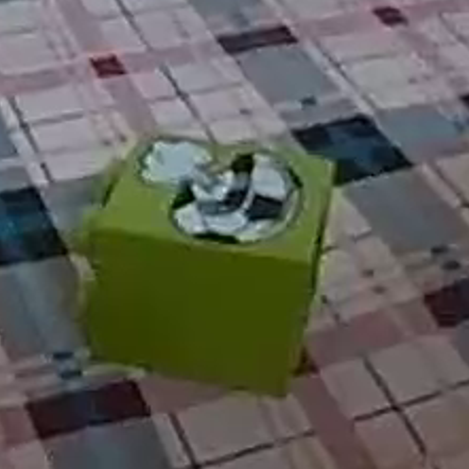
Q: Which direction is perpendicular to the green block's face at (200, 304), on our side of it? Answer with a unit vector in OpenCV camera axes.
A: x=-0.18, y=0.57, z=-0.80
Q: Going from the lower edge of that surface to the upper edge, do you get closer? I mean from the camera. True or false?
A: true
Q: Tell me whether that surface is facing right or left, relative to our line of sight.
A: left
